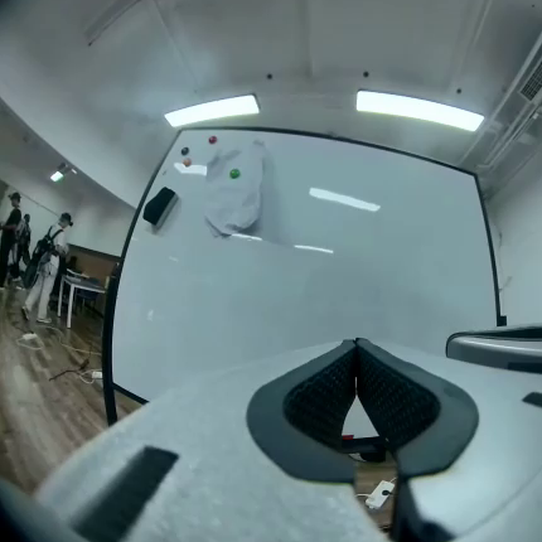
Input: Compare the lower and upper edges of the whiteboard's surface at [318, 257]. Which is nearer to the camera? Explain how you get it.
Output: Normal (right, down, forward): [-0.21, -0.17, -0.96]
Result: The lower edge.
